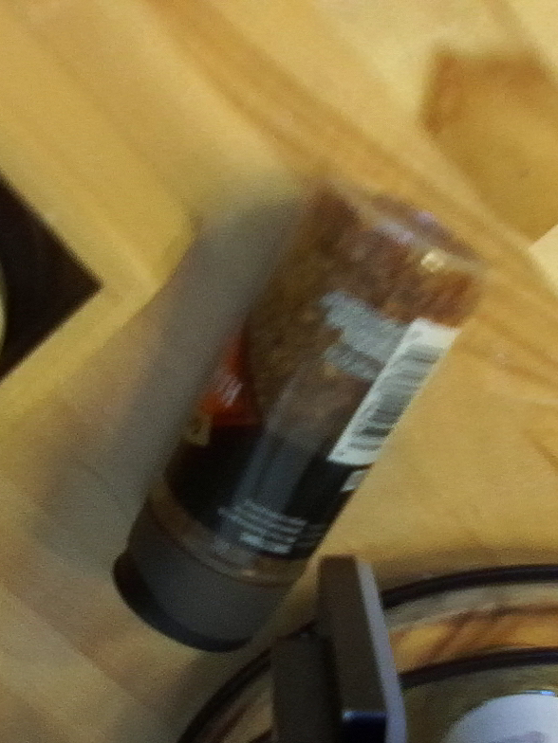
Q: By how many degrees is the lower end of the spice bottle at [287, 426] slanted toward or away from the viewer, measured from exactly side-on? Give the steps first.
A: Ends: lower [160, 630]; upper [423, 211]
Axis, upper to lower (right, down, forward): [-0.49, 0.81, 0.31]
Result: 22 degrees away from the viewer
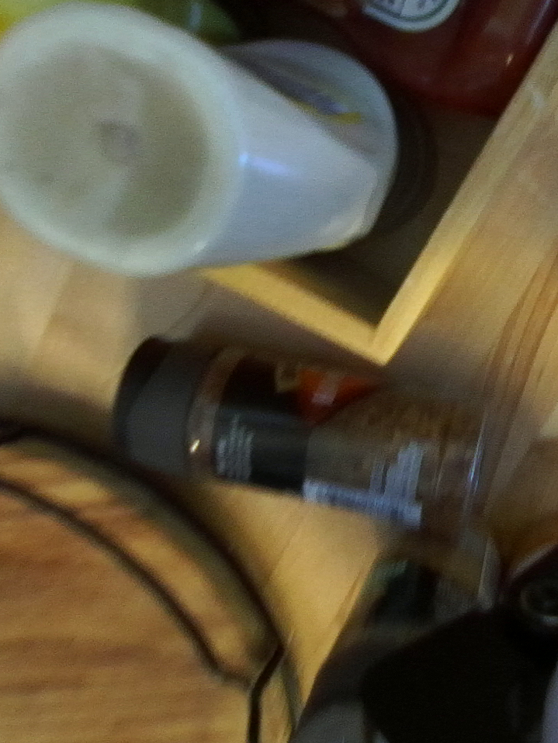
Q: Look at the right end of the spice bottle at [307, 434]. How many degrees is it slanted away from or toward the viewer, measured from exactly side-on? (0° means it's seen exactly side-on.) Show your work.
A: Ends: right [484, 479]; left [119, 386]
Axis, left to right (right, down, forward): [0.93, 0.24, -0.28]
Result: 14 degrees toward the viewer
